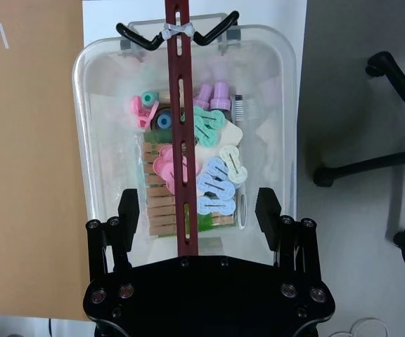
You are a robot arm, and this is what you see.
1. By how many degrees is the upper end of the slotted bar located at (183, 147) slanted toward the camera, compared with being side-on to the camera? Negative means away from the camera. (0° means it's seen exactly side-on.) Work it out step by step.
Ends: upper (177, 34); lower (189, 255)
Axis, lower to upper (right, down, forward): [-0.03, -0.97, -0.24]
Result: 11
